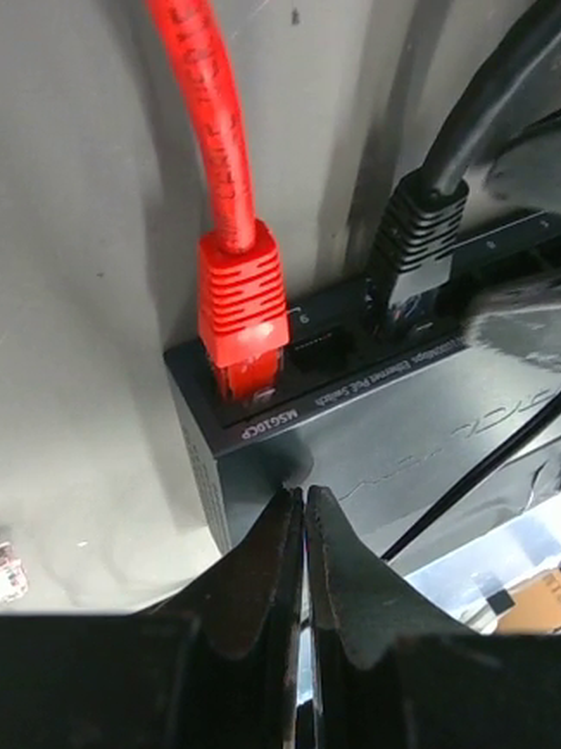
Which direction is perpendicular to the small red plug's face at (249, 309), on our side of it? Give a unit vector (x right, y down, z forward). (0.38, 0.67, -0.64)
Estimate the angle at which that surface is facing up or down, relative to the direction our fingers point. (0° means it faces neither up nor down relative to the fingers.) Down by 1°
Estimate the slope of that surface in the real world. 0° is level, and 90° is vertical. 12°
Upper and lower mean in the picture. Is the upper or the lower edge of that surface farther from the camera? Lower
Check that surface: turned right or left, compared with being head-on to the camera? Right
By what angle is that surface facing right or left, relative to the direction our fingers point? Right by 24°
